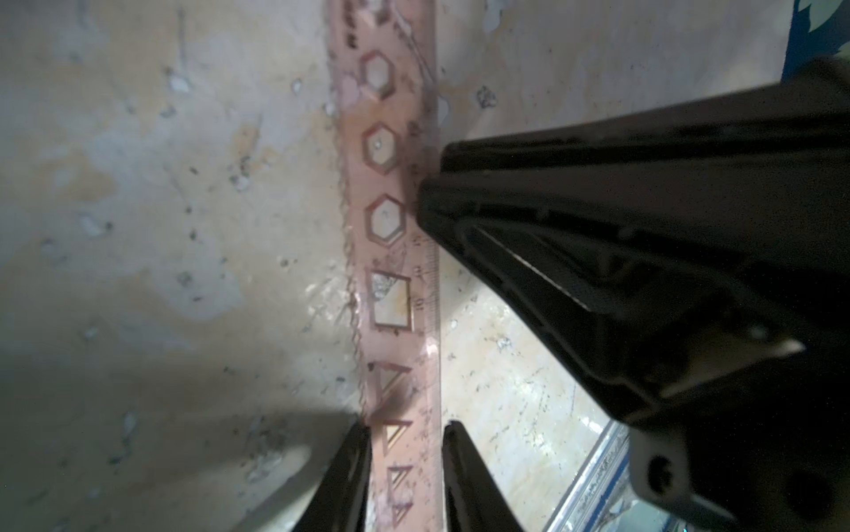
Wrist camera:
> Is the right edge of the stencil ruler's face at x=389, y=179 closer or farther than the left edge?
farther
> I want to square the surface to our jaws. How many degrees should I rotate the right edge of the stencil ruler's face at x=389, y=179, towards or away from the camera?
turn it 33° towards the camera
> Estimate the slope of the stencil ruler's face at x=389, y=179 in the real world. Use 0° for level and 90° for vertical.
0°
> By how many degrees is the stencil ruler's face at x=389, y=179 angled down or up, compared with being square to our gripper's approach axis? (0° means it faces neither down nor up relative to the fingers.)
12° up
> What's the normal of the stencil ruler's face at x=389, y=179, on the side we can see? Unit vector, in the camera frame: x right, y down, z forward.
x=0.58, y=0.20, z=-0.79
